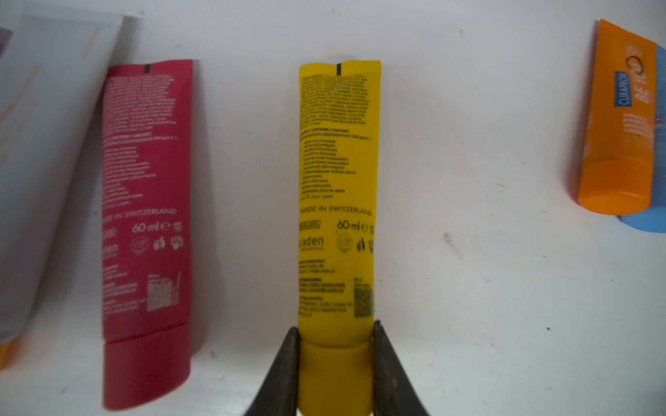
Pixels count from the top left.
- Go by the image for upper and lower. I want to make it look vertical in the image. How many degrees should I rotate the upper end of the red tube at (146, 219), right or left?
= turn it left by 1 deg
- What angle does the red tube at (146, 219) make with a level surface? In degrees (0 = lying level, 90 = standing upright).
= 6 deg
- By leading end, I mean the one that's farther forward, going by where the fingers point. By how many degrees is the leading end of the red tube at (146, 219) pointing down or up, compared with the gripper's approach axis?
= up by 50 deg
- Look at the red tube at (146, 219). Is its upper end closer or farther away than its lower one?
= farther away
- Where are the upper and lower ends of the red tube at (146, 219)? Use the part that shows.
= (148, 45) and (144, 403)
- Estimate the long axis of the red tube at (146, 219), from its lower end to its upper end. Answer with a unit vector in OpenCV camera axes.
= x=-0.17, y=-0.96, z=0.21
